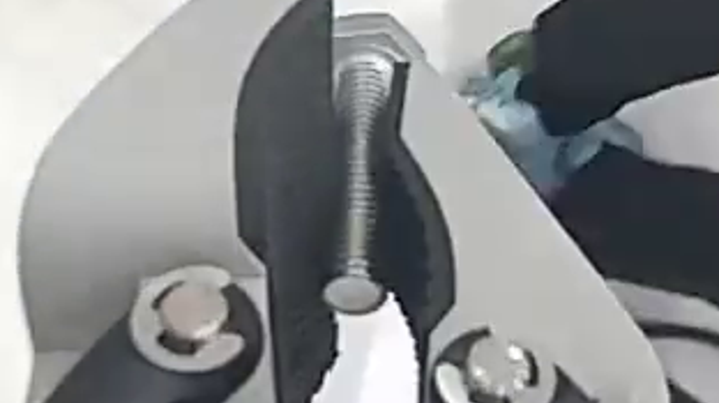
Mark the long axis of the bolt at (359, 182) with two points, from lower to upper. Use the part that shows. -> (354, 315) and (364, 50)
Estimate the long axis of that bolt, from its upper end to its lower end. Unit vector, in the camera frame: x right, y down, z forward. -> (-0.04, 1.00, -0.07)
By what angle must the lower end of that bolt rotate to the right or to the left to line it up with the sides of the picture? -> turn it 2 degrees to the right
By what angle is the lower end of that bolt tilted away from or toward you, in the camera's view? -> 5 degrees toward me
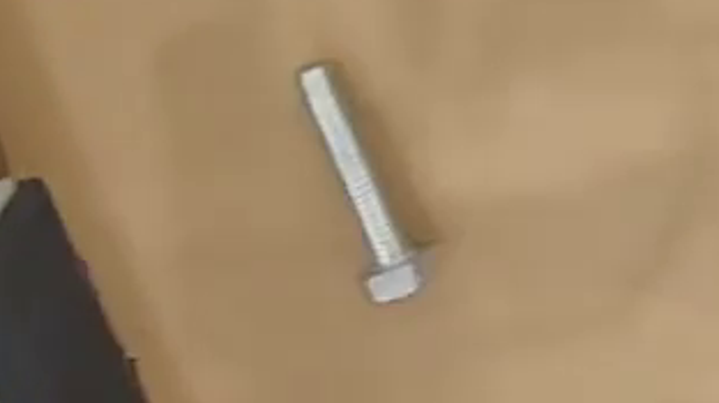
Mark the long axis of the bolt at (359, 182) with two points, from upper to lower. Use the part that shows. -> (309, 65) and (408, 297)
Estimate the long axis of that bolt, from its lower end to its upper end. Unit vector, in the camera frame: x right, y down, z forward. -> (-0.38, -0.92, -0.12)
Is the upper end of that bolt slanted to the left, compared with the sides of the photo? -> yes
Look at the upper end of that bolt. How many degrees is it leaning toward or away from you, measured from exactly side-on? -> 6 degrees toward me
